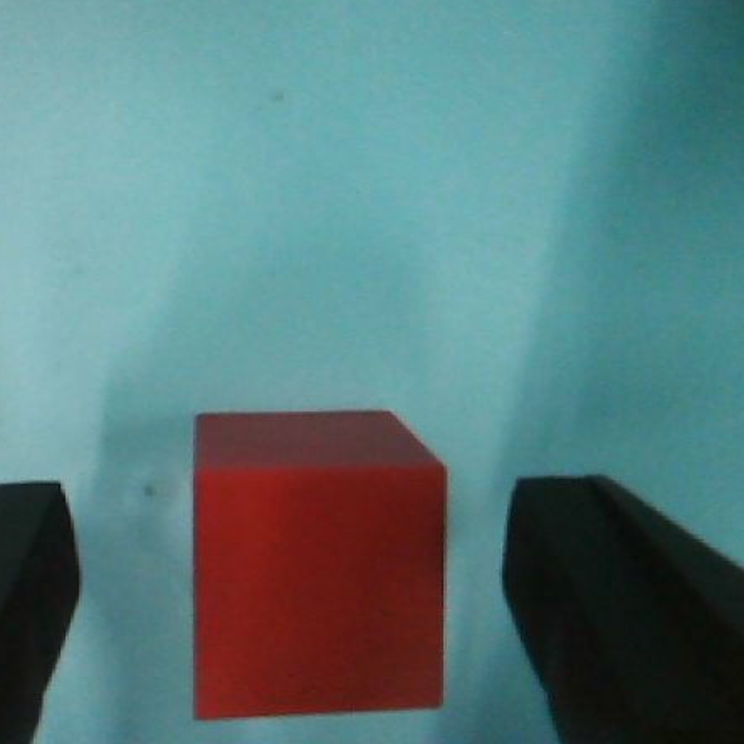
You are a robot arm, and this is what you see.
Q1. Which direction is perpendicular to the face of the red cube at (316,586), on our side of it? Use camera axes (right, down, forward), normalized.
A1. x=0.20, y=0.13, z=-0.97

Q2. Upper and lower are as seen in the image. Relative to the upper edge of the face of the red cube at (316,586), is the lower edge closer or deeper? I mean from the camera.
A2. deeper

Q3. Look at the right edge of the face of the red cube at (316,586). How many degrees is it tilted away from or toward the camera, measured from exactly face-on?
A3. 8 deg away

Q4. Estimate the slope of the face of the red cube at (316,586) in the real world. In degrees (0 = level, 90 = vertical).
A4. 3 deg

